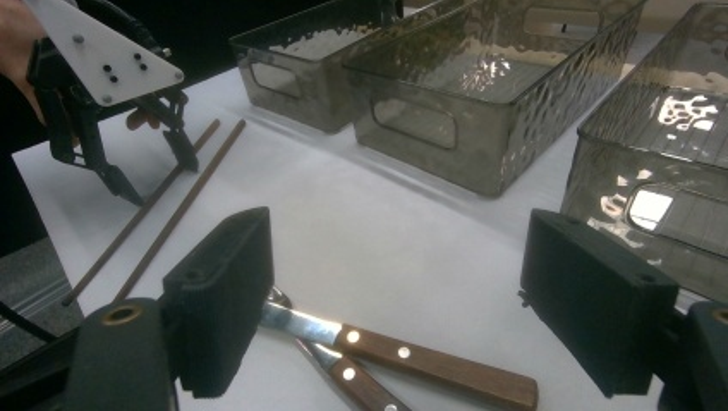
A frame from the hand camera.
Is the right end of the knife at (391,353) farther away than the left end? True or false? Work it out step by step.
Ends: right (537,398); left (261,312)
Axis, left to right (right, down, forward): x=0.90, y=0.12, z=-0.43
Result: False.
